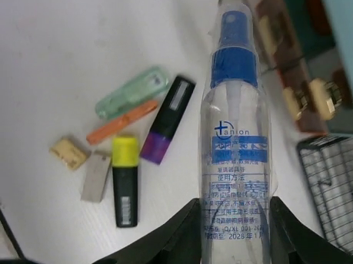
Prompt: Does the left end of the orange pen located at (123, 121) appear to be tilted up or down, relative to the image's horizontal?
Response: Down.

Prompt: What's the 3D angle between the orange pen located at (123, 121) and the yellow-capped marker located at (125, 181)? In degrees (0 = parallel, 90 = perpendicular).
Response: 56°.

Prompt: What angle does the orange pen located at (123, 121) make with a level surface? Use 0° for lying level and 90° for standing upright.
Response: 8°.

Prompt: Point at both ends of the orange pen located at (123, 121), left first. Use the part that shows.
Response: (88, 141) and (157, 101)

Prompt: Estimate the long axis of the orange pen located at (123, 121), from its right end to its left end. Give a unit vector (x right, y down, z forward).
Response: x=-0.84, y=0.53, z=-0.14

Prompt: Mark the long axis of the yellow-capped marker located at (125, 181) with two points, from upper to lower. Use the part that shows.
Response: (125, 136) and (125, 227)

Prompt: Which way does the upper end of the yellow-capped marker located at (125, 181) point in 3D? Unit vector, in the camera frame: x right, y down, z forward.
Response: x=0.04, y=-1.00, z=-0.03

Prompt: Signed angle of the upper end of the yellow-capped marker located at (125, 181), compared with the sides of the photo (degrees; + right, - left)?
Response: 0

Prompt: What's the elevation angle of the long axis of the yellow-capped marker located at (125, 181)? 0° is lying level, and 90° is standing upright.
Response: 1°.

